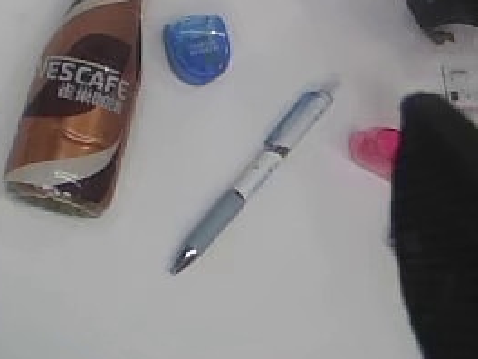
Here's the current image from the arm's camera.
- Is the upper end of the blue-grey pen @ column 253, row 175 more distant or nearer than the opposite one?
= more distant
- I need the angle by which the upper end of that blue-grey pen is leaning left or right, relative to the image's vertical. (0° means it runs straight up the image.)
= right by 40°
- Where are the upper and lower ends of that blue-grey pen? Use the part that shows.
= column 331, row 81 and column 172, row 274
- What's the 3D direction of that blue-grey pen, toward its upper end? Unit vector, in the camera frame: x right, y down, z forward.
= [0.63, -0.73, 0.27]
